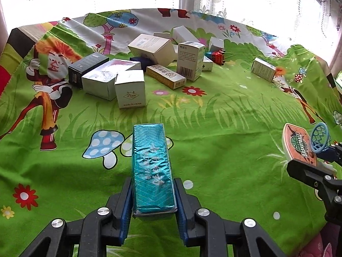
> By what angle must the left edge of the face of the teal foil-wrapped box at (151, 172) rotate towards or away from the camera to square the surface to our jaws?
Turn it towards the camera by 1°
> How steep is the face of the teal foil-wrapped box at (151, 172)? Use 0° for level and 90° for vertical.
4°
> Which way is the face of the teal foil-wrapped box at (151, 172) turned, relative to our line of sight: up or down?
Up
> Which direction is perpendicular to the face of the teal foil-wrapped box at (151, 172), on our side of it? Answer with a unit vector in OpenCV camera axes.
[0.09, -0.65, -0.76]
